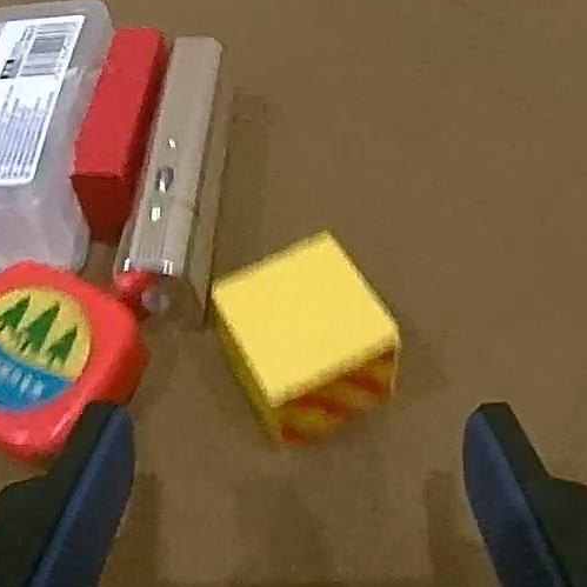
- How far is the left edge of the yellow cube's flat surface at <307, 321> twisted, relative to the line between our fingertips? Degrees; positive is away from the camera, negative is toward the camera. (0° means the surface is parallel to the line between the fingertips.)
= 3
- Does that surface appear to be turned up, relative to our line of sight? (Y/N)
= Y
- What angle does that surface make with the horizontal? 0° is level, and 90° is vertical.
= 0°
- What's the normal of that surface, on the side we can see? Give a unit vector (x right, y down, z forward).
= [-0.05, -0.52, -0.85]
